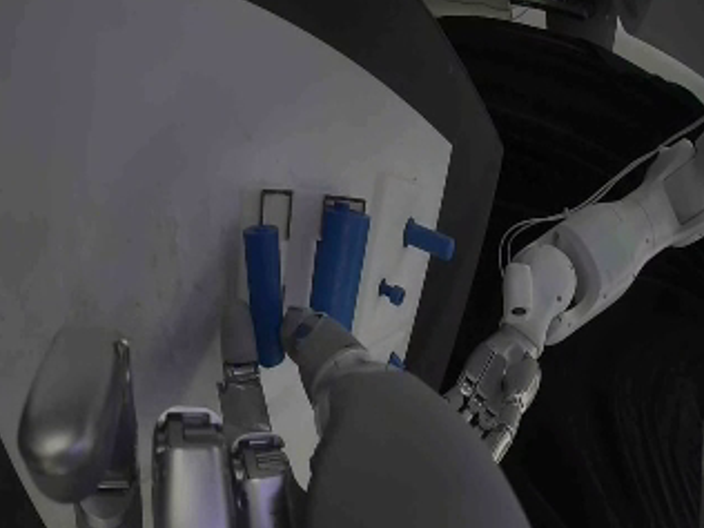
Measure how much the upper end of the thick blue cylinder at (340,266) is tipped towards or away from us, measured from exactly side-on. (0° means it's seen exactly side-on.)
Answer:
14° towards
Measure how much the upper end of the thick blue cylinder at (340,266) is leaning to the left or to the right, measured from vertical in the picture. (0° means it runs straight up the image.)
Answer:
7° right
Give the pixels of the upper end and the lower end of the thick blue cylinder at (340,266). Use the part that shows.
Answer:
(347,206) and (332,326)
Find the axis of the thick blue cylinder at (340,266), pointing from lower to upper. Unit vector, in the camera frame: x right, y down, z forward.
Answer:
x=0.16, y=-0.96, z=-0.22
